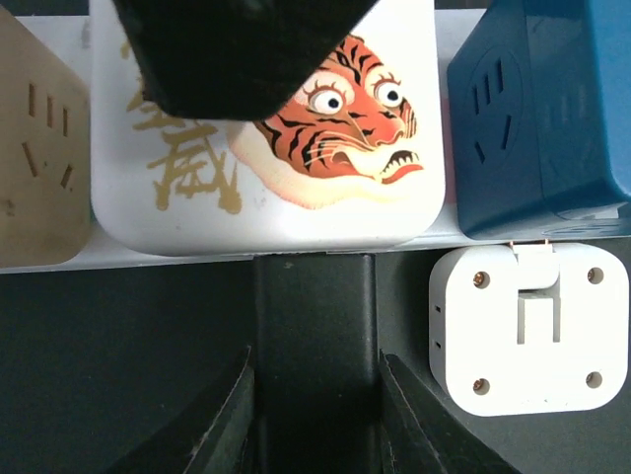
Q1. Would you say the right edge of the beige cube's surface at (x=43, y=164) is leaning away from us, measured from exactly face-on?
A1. Yes.

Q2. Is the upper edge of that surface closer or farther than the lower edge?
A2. Farther.

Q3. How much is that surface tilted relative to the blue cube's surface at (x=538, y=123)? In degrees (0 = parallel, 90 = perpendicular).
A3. 1 deg.

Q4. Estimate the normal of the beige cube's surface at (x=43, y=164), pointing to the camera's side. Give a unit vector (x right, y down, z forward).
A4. [0.99, -0.09, 0.08]

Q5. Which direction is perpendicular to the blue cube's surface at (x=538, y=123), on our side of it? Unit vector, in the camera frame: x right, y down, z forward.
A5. [-0.99, 0.09, -0.09]

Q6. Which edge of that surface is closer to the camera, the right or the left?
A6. The right edge.

